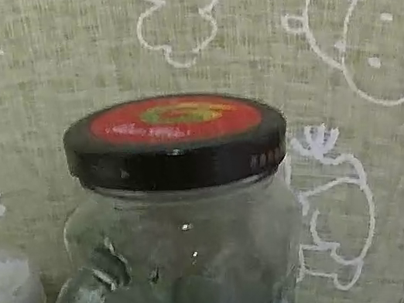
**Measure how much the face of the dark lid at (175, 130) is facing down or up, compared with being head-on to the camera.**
Up by 70 deg

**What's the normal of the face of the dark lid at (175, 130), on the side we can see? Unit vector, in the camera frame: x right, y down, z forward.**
x=-0.06, y=-0.92, z=-0.39

